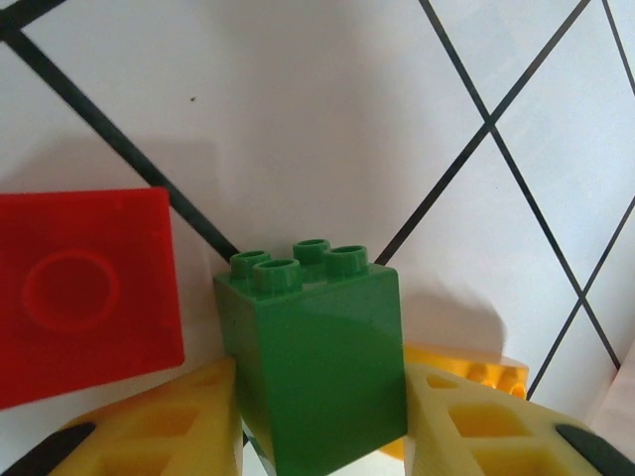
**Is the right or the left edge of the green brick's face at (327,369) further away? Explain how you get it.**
Normal (right, down, forward): x=0.41, y=0.03, z=-0.91
Result: right

